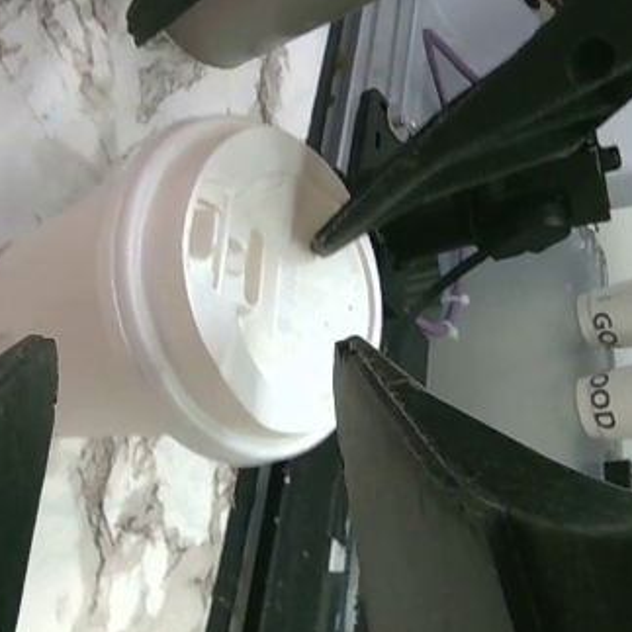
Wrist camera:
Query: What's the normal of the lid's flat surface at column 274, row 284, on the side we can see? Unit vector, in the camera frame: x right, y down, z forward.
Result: x=0.79, y=-0.16, z=-0.59
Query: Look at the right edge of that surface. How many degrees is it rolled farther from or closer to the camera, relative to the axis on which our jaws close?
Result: 46° farther
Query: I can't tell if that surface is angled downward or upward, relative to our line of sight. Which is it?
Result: up
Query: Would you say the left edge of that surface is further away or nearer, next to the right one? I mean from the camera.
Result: nearer
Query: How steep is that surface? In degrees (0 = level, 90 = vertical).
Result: 5°
